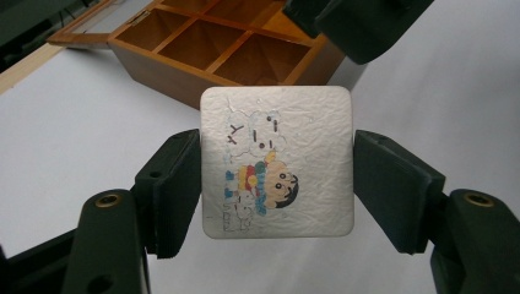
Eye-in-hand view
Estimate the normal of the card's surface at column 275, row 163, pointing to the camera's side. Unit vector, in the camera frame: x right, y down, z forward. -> (0.01, -0.02, -1.00)
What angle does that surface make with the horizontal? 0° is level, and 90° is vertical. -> 34°
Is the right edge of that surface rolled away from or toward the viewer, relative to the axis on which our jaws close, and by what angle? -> 1° away
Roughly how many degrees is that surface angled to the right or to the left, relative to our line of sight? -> 4° right
